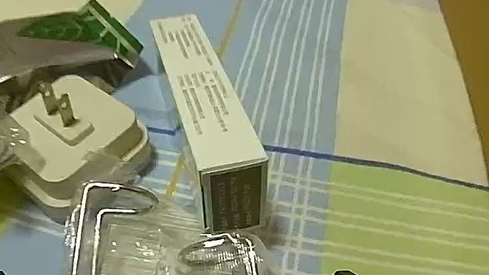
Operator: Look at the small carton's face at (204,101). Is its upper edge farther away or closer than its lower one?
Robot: Farther away.
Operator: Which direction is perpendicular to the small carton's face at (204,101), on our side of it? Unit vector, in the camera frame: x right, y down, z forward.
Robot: x=0.00, y=-0.76, z=-0.64
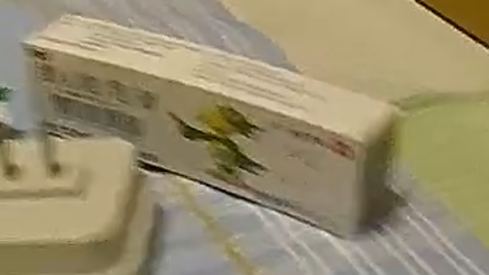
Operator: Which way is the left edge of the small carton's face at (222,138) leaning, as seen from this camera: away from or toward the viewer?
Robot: Away.
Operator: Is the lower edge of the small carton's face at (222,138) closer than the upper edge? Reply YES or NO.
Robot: NO
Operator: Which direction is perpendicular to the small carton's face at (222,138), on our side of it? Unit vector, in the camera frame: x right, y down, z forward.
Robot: x=-0.50, y=0.45, z=-0.74
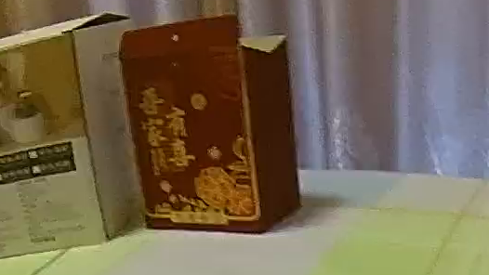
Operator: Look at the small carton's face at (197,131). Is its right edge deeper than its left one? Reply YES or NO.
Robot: NO
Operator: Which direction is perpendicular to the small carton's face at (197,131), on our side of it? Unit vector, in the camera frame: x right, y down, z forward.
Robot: x=-0.50, y=0.22, z=-0.84
